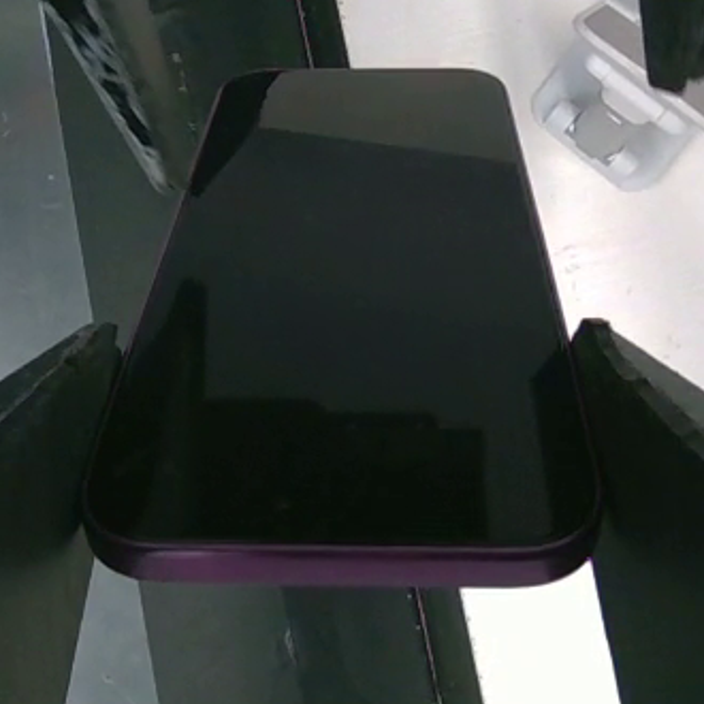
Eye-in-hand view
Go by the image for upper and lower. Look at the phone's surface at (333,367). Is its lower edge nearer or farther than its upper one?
Nearer.

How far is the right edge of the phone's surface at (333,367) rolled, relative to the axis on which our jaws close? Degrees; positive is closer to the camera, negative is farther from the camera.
1

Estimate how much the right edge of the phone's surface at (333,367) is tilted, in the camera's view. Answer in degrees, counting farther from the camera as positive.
-3

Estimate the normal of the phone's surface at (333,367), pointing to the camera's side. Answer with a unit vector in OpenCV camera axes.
(-0.02, -0.75, -0.66)

